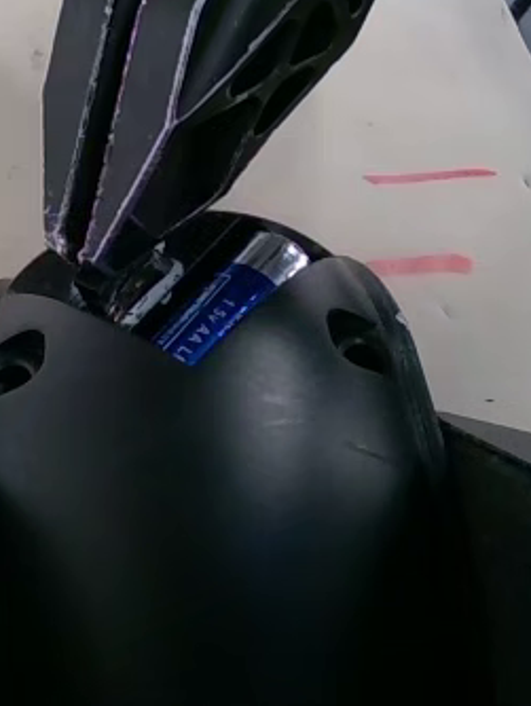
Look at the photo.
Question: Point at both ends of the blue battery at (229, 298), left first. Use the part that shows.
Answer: (169, 356) and (290, 239)

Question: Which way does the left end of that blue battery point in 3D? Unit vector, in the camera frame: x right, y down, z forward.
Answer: [-0.62, 0.65, -0.44]

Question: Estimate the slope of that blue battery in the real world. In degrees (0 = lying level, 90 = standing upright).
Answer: 3°

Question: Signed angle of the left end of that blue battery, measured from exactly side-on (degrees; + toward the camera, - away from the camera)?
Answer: 27

